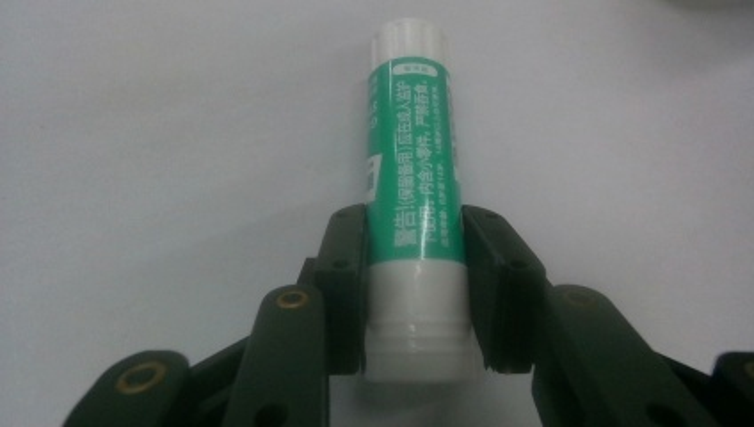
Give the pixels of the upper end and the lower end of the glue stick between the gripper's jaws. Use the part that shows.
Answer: [411, 19] and [419, 382]
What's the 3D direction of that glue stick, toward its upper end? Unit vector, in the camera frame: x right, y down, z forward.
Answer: [0.01, -0.95, 0.30]
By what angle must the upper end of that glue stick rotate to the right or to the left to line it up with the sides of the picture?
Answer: Turn it 1 degree to the right.
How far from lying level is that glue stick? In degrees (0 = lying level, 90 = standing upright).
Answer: 1 degree.
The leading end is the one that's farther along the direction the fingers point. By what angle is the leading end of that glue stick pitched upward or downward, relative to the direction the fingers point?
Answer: 55 degrees upward.
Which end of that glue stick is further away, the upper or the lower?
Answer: The upper end.
